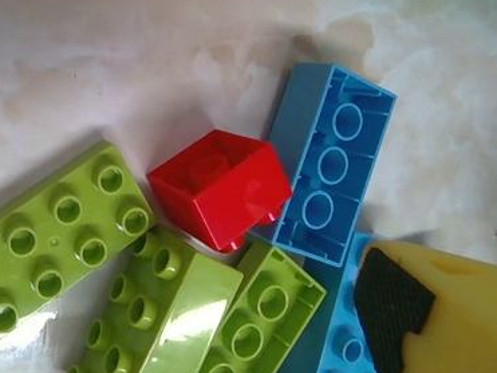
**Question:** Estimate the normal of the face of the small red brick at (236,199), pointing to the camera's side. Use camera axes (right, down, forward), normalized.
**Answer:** x=0.57, y=0.19, z=-0.80

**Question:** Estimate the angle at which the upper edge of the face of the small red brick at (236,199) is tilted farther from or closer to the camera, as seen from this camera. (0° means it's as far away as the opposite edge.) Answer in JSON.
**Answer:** {"direction": "closer", "degrees": 15}

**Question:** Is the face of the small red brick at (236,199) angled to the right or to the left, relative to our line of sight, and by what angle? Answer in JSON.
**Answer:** {"direction": "right", "degrees": 35}

